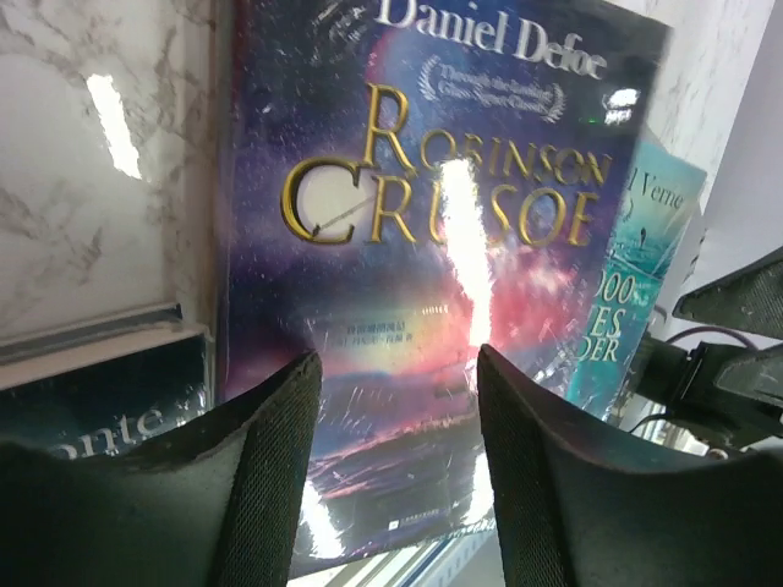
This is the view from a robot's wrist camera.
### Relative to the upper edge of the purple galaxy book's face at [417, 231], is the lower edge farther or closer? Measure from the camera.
farther

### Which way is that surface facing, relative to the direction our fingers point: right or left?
right

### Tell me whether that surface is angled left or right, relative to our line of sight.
right

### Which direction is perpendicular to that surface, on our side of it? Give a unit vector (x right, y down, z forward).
[0.44, 0.36, -0.82]

